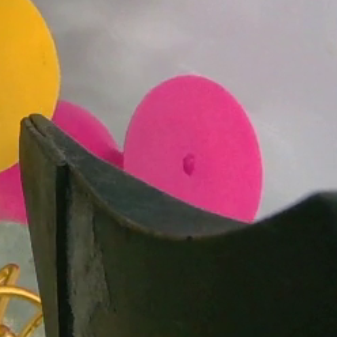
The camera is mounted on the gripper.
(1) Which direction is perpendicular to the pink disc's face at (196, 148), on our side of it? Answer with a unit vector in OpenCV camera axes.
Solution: [0.69, 0.01, -0.72]
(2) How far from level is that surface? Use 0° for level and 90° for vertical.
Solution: 1 degree
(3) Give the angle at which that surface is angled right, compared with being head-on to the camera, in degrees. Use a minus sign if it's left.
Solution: 46
